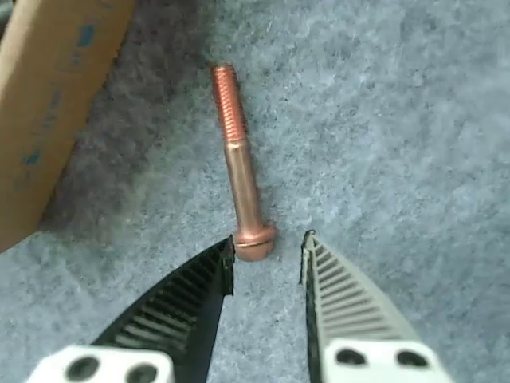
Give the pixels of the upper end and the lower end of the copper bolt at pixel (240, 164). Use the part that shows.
(221, 63) and (258, 260)

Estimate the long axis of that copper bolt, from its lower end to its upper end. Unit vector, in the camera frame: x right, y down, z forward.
x=-0.17, y=-0.97, z=-0.18

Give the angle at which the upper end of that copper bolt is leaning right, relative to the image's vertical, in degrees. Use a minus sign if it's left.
-10

